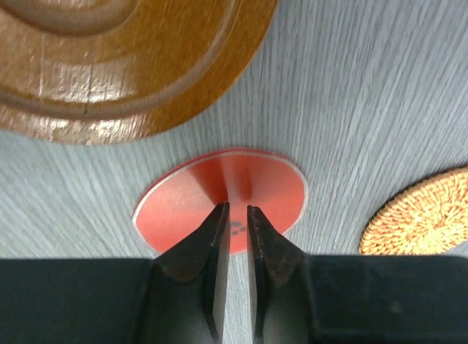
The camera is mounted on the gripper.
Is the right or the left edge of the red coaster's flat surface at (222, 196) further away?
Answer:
The right edge.
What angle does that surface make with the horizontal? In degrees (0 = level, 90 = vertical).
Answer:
0 degrees.
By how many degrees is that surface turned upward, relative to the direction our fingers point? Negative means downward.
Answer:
6
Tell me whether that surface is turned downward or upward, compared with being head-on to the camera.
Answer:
Downward.
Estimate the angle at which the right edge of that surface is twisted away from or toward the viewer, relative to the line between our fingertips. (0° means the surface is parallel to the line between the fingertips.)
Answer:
11 degrees away from the viewer.
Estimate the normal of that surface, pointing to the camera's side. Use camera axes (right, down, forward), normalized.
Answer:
(0.17, 0.67, -0.72)
